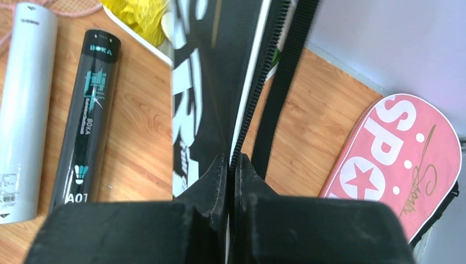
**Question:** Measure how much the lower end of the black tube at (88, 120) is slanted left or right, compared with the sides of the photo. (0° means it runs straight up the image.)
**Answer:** Left by 11°

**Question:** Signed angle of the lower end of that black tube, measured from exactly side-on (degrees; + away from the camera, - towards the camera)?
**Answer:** -13

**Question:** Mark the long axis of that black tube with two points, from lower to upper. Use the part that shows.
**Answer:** (71, 212) and (105, 31)

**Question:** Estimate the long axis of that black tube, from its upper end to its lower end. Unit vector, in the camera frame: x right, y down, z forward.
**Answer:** (-0.05, 0.98, -0.22)

